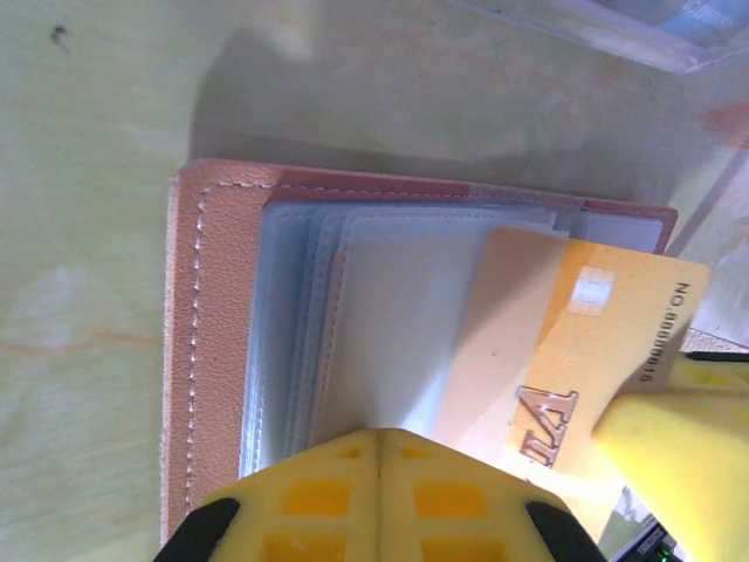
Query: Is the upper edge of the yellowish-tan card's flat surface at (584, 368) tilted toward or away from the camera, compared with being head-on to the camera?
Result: toward
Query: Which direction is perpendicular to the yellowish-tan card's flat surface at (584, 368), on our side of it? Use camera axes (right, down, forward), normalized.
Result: x=-0.10, y=0.31, z=-0.95
